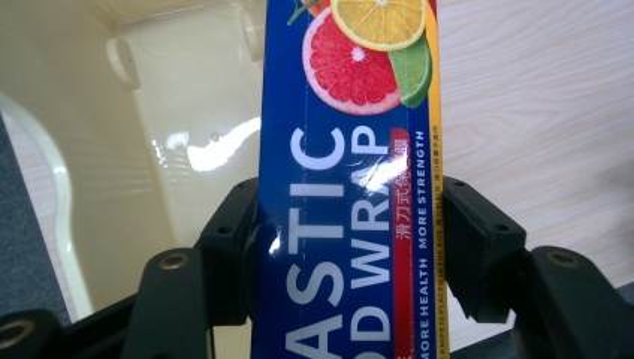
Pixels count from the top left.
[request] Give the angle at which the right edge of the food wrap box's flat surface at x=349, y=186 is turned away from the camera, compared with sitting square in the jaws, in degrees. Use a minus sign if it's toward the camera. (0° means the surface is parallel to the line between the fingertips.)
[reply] 1
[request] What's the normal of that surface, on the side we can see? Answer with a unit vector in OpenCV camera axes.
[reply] (0.01, -0.16, -0.99)
